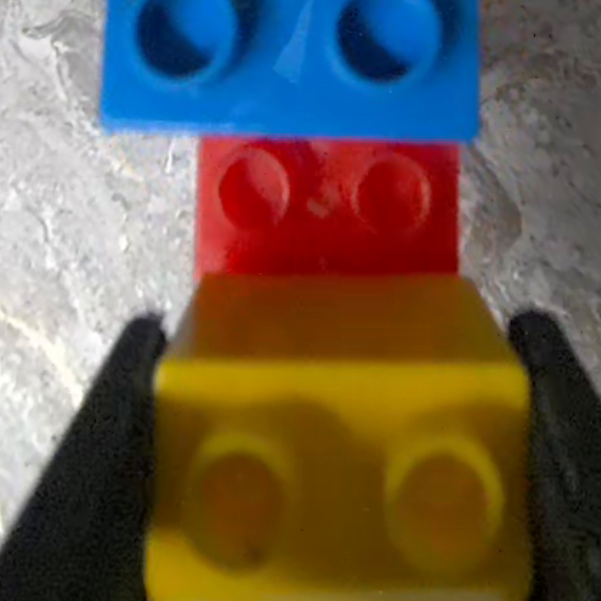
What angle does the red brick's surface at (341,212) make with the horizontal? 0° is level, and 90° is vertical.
18°.

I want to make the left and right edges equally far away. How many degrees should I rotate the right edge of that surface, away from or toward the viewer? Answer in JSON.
{"turn": "none", "degrees": 0}

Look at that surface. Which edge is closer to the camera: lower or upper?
Upper.

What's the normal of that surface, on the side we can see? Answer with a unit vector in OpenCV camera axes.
x=-0.04, y=0.46, z=-0.89

